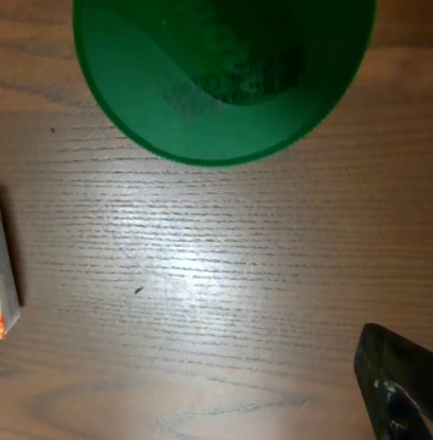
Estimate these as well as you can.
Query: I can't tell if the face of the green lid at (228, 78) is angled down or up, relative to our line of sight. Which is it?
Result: Down.
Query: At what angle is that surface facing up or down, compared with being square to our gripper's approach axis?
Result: Down by 4 degrees.
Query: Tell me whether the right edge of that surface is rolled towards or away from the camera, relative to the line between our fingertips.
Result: Towards the camera.
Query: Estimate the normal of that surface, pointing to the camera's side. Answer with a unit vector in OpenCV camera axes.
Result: x=-0.01, y=0.47, z=-0.88
